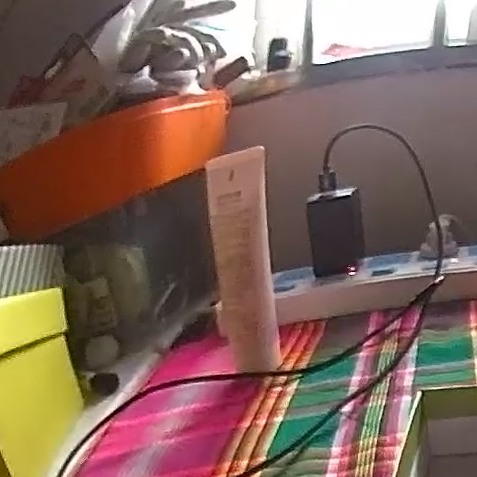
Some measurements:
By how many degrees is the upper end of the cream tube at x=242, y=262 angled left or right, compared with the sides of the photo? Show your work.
Ends: upper x=239, y=150; lower x=256, y=374
Result: left by 4 degrees
